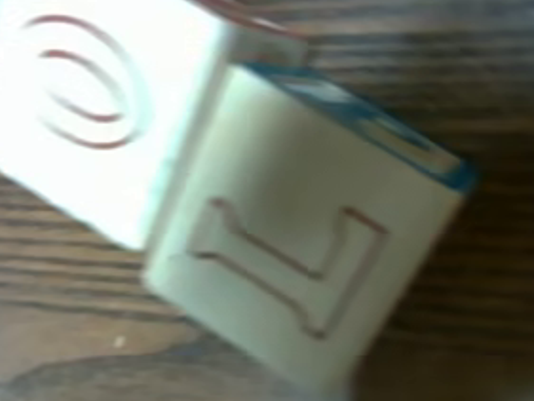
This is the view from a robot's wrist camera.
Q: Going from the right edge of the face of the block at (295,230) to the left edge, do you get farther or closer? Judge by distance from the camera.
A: farther
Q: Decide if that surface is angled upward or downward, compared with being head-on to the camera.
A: downward
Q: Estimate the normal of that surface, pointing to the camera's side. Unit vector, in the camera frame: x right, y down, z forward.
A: [-0.32, 0.18, -0.93]
